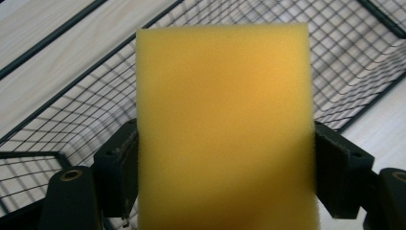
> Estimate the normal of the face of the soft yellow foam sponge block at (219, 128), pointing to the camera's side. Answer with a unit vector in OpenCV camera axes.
[-0.03, -0.01, -1.00]
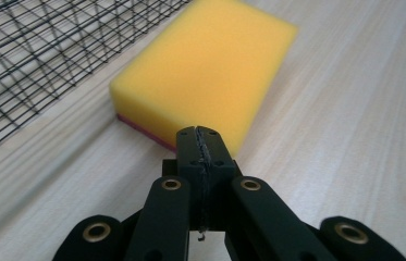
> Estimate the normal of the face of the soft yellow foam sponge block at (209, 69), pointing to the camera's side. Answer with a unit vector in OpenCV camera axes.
[0.18, -0.44, -0.88]
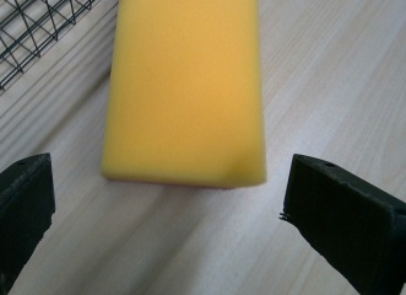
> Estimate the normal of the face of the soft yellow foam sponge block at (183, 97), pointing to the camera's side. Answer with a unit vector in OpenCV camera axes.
[0.27, -0.21, -0.94]
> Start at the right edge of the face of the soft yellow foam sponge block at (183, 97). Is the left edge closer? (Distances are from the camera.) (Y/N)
Y
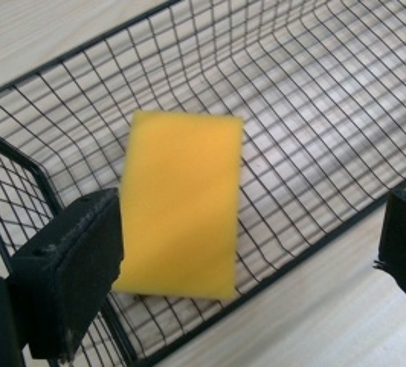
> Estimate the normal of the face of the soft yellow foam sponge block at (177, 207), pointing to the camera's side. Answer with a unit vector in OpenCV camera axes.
[-0.07, -0.31, -0.95]
